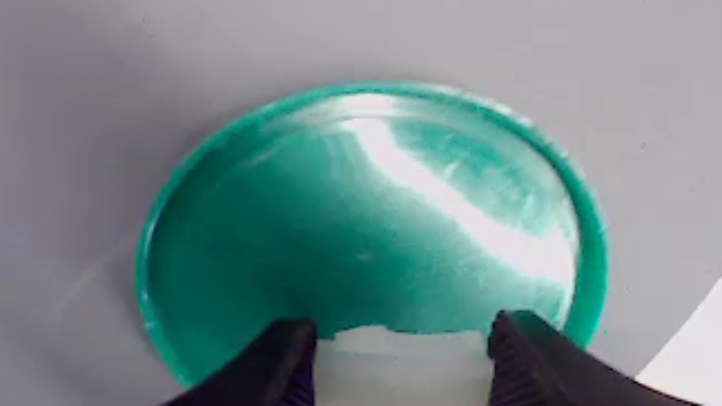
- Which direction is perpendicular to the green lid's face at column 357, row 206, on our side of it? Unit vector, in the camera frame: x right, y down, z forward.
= (0.08, 0.26, -0.96)
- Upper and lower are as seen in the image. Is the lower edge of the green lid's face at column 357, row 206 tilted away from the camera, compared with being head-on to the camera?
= Yes.
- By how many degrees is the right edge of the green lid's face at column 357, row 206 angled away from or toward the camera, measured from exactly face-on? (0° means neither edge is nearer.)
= 4° away from the camera.
